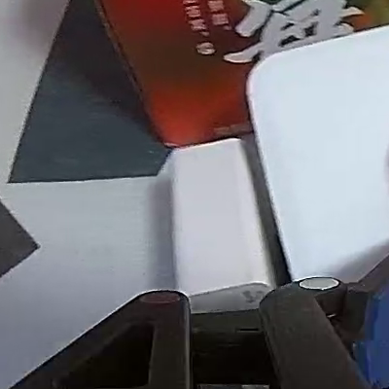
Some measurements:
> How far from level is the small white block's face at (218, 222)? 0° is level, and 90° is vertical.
8°
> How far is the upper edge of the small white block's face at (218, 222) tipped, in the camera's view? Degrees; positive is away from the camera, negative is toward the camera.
28
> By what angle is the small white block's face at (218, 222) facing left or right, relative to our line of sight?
left by 13°
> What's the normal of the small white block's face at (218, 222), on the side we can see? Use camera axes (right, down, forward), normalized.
[-0.23, -0.49, -0.84]
